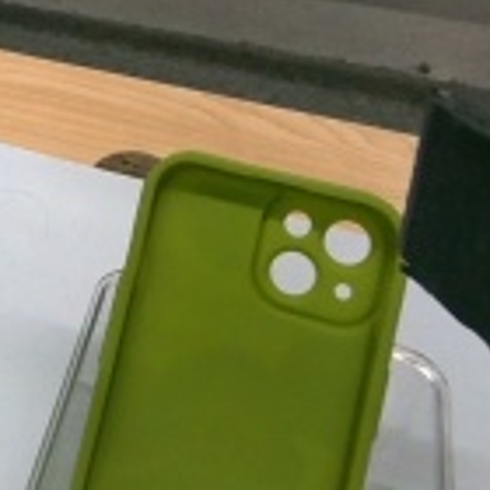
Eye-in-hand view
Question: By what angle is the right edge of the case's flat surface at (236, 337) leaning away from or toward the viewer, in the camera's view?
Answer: Away from the viewer by 4 degrees

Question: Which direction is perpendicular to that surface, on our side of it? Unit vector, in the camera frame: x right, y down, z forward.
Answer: x=0.09, y=0.01, z=-1.00

